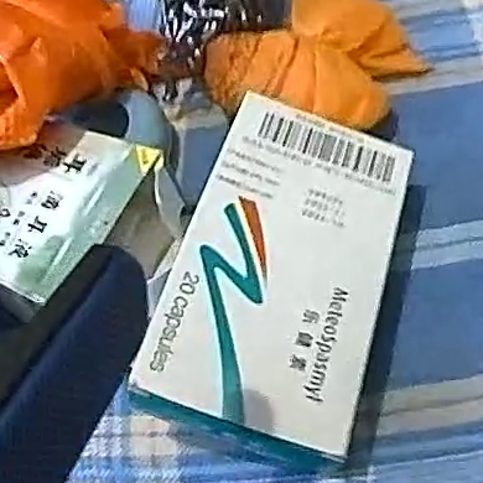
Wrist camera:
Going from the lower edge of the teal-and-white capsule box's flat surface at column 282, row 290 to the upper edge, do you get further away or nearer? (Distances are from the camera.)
Further away.
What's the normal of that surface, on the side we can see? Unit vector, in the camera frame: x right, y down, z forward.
[0.13, -0.45, -0.88]
